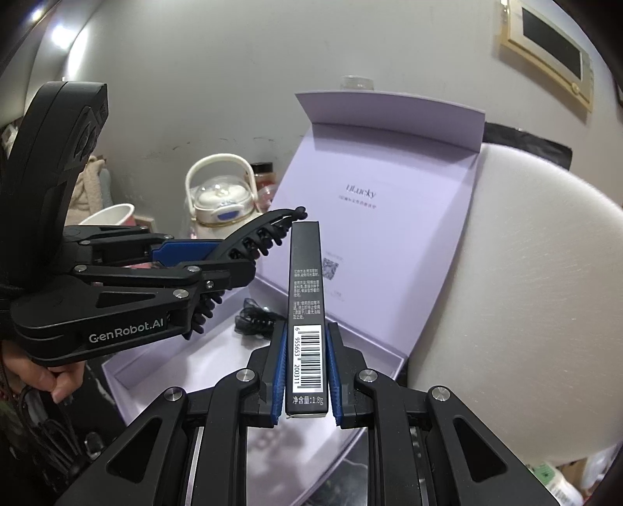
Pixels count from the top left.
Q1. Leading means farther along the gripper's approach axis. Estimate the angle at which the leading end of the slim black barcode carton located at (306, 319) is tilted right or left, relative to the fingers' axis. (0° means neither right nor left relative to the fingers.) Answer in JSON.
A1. {"direction": "none", "degrees": 0}

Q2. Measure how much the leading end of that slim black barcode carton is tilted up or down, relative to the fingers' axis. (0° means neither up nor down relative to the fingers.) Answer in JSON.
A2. {"direction": "up", "degrees": 36}

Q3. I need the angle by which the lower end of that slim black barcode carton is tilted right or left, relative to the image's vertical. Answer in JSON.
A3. {"direction": "none", "degrees": 0}

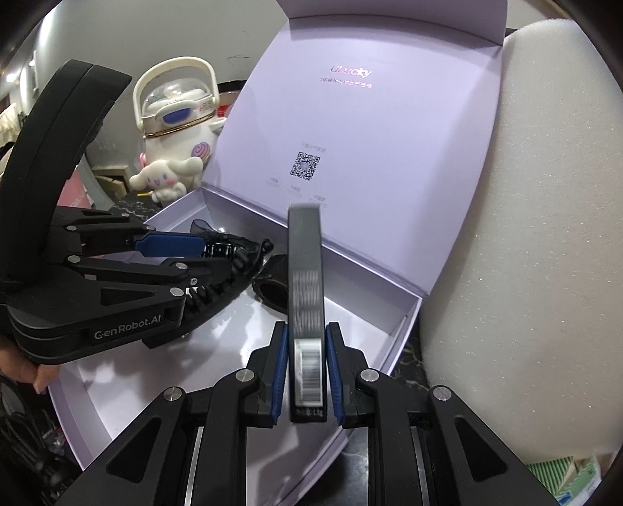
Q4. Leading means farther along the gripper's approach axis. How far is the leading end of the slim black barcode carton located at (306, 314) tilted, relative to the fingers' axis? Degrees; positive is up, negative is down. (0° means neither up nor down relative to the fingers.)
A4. 43

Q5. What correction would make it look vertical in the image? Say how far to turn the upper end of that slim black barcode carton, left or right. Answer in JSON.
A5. {"turn": "right", "degrees": 2}

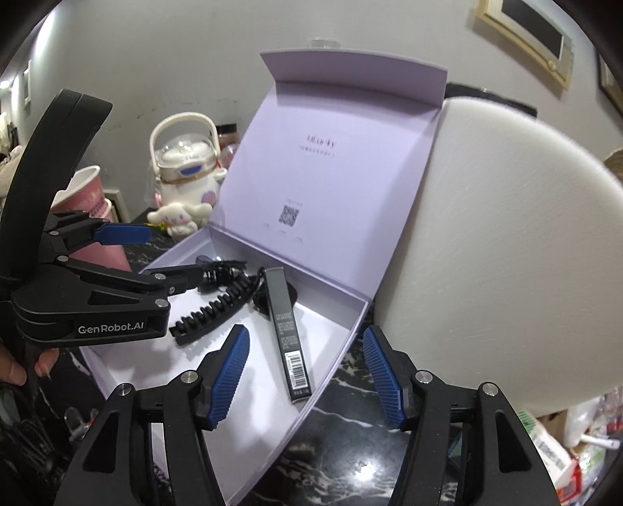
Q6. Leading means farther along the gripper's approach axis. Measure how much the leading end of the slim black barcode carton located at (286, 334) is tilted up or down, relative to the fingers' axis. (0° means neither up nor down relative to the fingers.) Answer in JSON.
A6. {"direction": "up", "degrees": 54}

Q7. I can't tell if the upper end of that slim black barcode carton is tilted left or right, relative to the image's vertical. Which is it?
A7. left

